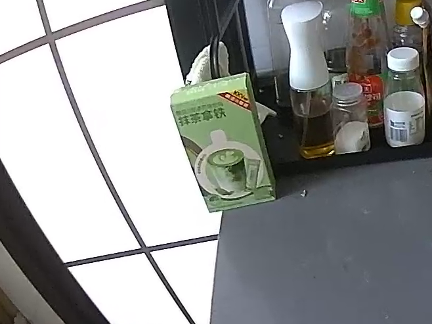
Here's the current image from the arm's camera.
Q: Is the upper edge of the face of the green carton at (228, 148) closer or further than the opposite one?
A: closer
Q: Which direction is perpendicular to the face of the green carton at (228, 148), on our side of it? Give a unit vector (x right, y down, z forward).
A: [-0.09, 0.60, -0.80]
